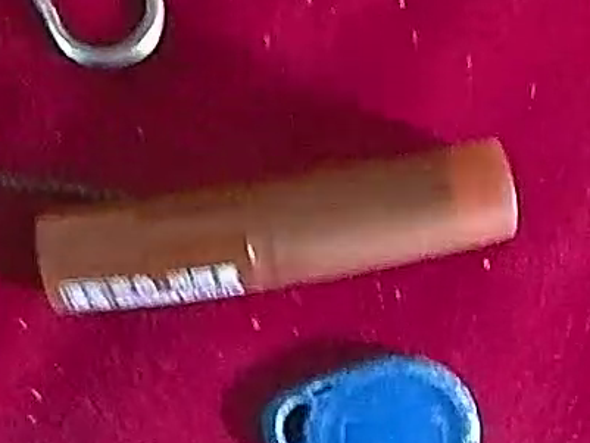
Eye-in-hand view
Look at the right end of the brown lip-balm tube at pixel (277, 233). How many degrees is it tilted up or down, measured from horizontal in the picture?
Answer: up by 10 degrees
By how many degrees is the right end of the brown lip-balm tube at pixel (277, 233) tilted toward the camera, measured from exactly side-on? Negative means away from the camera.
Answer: -1
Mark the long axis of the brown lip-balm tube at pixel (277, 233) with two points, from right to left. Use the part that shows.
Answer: (513, 183) and (38, 268)
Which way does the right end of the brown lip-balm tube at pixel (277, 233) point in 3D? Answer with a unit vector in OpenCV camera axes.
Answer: (0.98, -0.19, 0.03)
